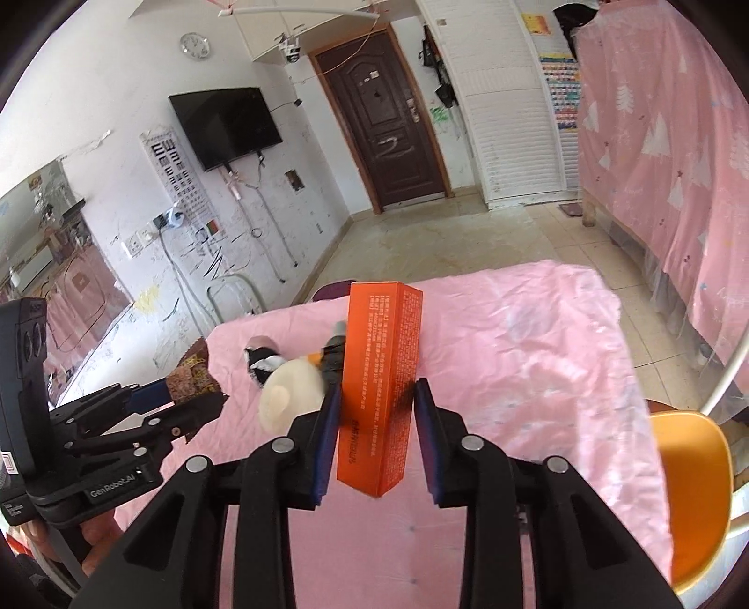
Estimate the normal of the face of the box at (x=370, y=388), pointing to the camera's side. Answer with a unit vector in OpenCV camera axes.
(-0.48, -0.14, -0.87)
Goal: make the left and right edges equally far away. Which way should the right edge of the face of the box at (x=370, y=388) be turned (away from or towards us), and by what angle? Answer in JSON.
{"turn": "away", "degrees": 30}
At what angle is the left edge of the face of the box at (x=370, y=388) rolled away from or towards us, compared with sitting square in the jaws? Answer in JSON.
{"direction": "away", "degrees": 29}
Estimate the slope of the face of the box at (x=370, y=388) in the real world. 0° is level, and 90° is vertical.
43°
